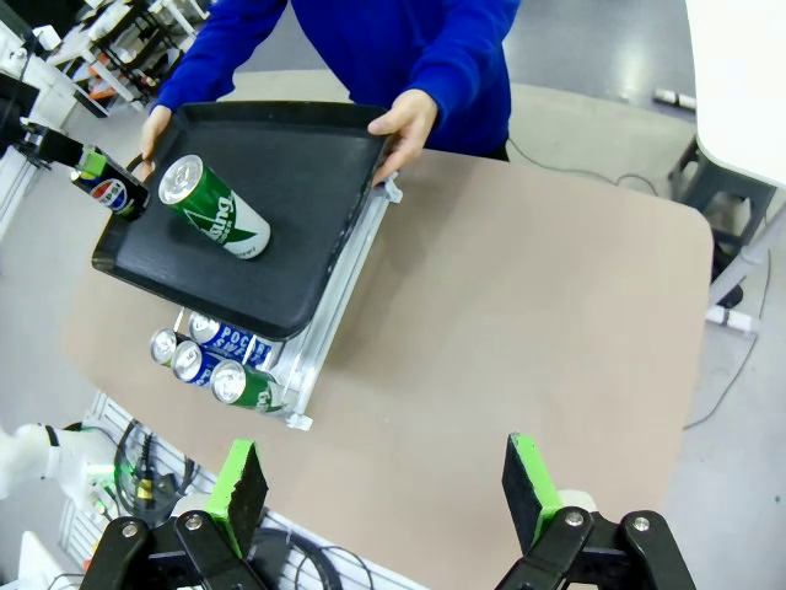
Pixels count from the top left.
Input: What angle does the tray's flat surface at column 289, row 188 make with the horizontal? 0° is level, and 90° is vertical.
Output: 4 degrees
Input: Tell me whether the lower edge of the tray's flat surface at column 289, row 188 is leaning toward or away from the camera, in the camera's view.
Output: Toward the camera
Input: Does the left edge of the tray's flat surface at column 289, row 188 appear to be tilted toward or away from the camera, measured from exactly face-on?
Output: Away from the camera
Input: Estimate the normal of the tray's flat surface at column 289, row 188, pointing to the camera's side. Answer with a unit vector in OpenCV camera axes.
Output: [-0.29, -0.31, -0.91]
